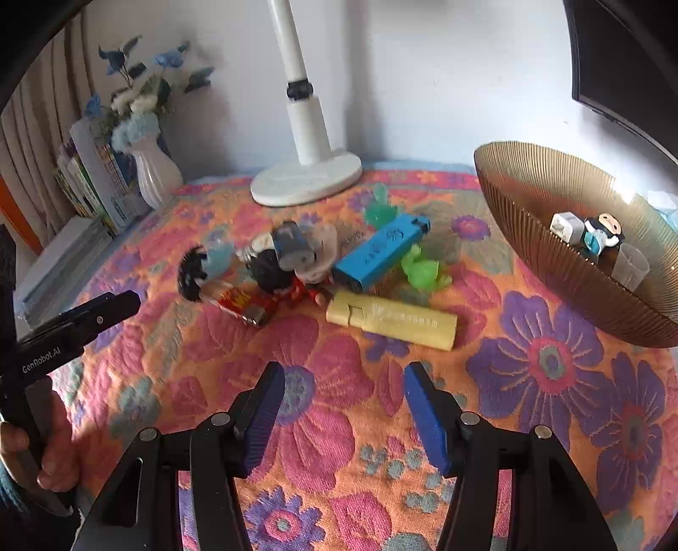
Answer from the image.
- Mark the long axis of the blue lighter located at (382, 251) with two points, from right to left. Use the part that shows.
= (425, 215) and (340, 288)
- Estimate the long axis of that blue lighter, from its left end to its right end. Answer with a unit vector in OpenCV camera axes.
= (0.69, -0.58, 0.42)
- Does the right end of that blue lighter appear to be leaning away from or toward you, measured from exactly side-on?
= away from me
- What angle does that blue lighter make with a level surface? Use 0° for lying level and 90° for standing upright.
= 1°
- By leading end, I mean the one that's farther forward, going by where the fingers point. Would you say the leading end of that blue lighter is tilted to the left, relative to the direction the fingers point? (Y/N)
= N
